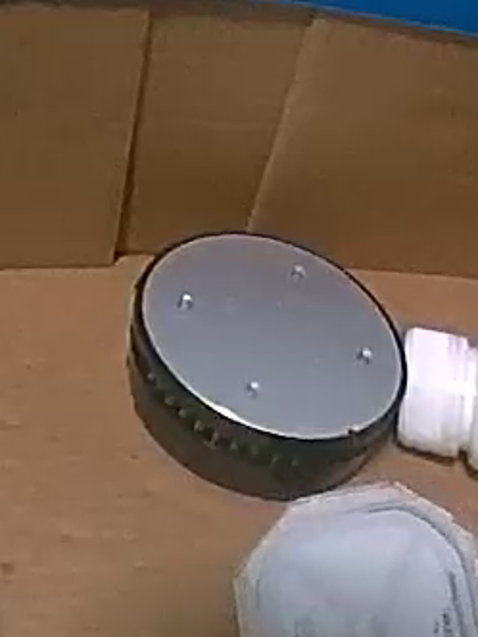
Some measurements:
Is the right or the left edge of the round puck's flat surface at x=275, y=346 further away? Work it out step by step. Normal (right, down, forward): [0.23, -0.62, -0.75]
Result: the right edge
